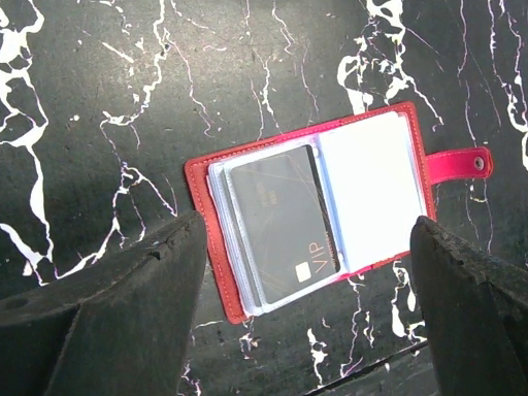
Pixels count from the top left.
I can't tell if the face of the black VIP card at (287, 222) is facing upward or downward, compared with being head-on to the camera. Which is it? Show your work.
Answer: Normal (right, down, forward): x=0.36, y=0.11, z=-0.92
Result: Downward
